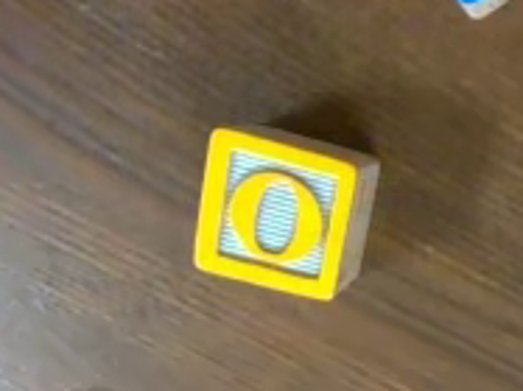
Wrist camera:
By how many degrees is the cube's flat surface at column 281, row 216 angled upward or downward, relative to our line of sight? Downward by 7°
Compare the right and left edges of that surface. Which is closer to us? The right edge
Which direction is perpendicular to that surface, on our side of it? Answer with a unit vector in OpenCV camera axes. x=-0.27, y=0.09, z=-0.96
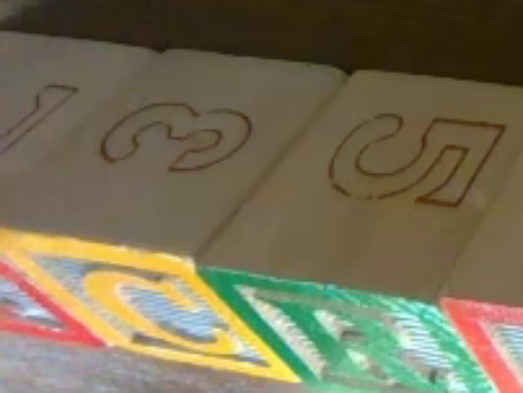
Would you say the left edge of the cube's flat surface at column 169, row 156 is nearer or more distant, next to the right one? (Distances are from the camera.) More distant
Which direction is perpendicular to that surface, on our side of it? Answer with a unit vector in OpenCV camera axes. x=-0.45, y=-0.60, z=-0.66
